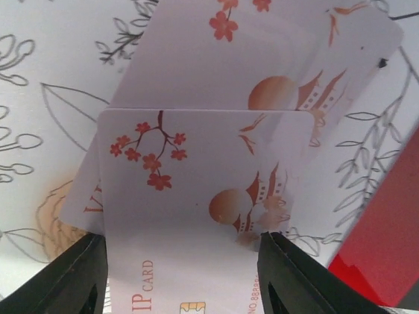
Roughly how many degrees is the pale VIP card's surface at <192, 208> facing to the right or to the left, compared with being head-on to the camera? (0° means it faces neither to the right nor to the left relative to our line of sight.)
8 degrees right

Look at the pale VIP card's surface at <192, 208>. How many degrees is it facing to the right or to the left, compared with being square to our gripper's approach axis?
6 degrees right

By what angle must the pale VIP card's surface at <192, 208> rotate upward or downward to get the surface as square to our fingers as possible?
0 degrees

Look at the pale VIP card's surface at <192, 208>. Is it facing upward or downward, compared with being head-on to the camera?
down

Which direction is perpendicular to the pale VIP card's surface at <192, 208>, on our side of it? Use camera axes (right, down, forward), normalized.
(0.16, 0.48, -0.86)

